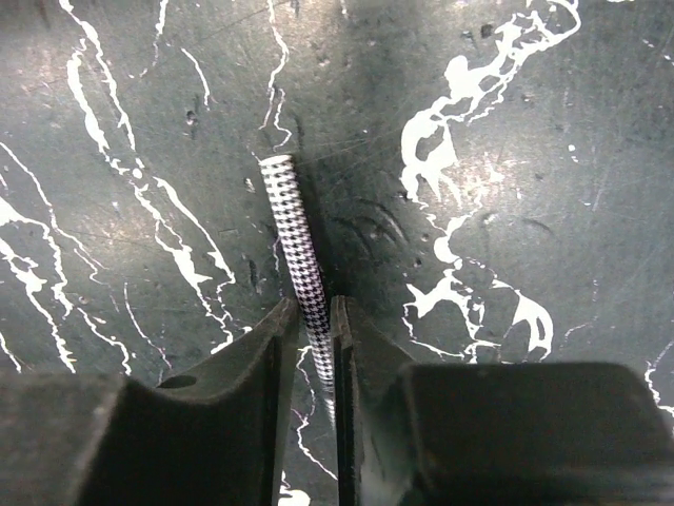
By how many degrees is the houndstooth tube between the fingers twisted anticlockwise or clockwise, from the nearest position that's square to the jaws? 12° anticlockwise
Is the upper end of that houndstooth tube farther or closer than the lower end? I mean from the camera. Closer
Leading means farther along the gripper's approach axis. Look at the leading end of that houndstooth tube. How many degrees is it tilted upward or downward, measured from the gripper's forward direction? 64° upward
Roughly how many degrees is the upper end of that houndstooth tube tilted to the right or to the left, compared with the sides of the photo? 13° to the left
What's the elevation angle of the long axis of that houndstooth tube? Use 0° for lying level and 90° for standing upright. 2°
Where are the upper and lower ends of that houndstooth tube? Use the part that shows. (x=277, y=155) and (x=338, y=423)
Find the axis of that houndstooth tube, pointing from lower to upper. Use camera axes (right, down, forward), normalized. (-0.17, -0.90, -0.40)
